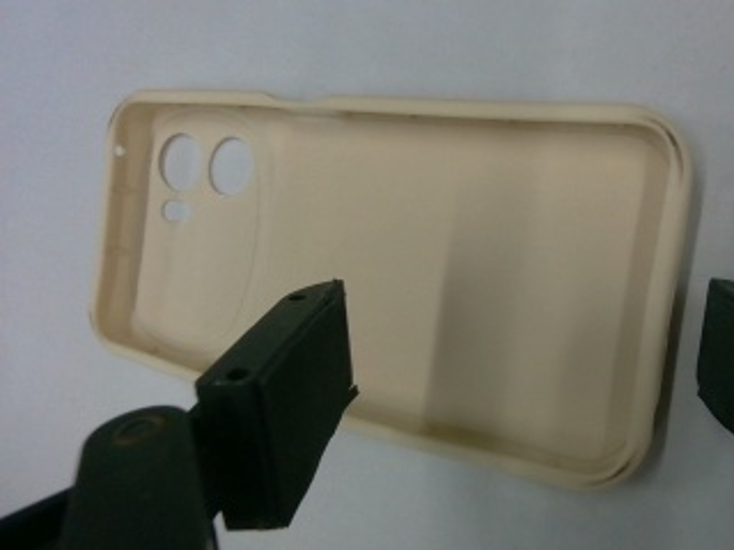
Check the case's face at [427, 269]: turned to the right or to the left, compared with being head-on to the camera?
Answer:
Left
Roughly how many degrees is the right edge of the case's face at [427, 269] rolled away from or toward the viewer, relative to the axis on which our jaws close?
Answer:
20 degrees toward
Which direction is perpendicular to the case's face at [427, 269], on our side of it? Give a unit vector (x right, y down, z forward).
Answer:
(-0.55, 0.00, -0.84)
